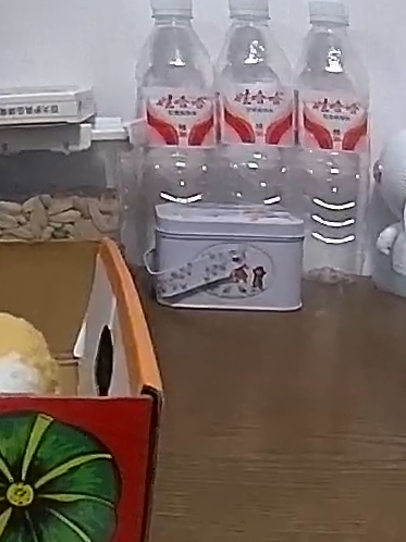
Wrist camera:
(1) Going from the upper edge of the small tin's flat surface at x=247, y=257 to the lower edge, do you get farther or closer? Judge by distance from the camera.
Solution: farther
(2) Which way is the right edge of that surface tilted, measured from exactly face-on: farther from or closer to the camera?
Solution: farther from the camera
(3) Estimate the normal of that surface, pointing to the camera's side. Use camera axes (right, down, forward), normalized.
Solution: [0.12, 0.18, -0.98]
